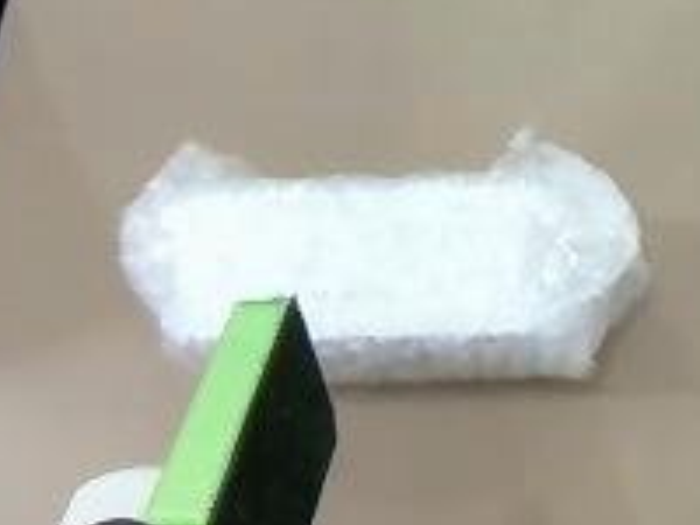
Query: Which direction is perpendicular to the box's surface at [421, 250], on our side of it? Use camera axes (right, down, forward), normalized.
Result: (-0.35, -0.24, -0.91)
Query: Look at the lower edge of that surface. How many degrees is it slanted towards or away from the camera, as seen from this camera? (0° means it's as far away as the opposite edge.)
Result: 15 degrees towards the camera.
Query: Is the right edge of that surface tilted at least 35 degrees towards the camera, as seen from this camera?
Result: No.
